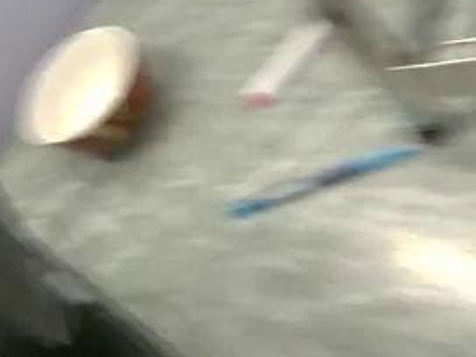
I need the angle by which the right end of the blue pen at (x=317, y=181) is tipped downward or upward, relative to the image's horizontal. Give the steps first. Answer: Ends: right (x=419, y=144); left (x=227, y=213)
Result: 20 degrees up
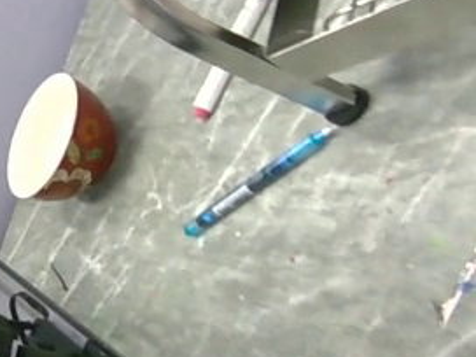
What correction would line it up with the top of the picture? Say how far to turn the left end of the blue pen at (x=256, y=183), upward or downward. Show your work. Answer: Ends: left (x=185, y=233); right (x=335, y=128)
Result: turn it 35 degrees up
